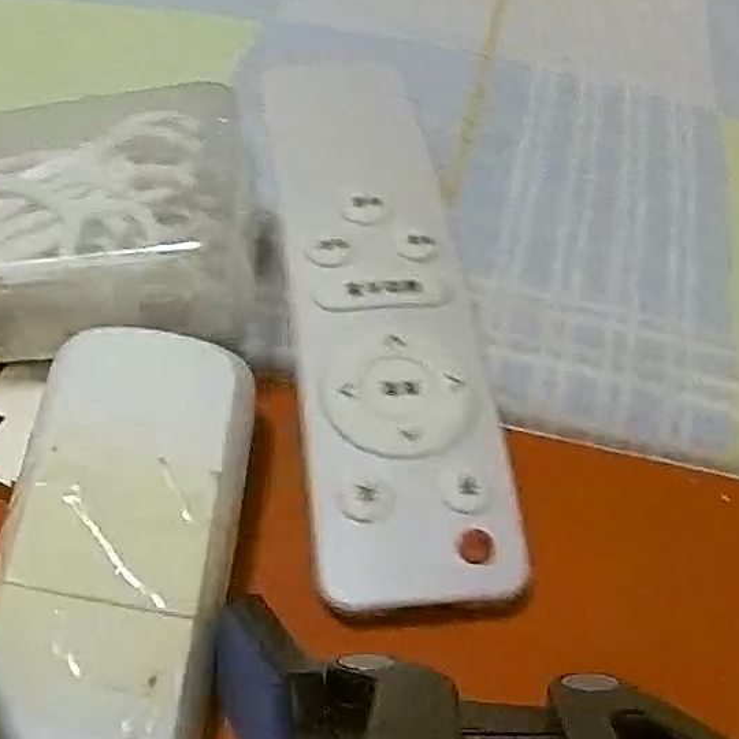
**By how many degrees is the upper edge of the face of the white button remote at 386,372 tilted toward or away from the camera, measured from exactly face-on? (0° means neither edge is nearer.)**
Away from the camera by 36°

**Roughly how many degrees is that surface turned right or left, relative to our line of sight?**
Right by 8°

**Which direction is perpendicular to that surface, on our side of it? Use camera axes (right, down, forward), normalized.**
x=0.10, y=-0.58, z=-0.81

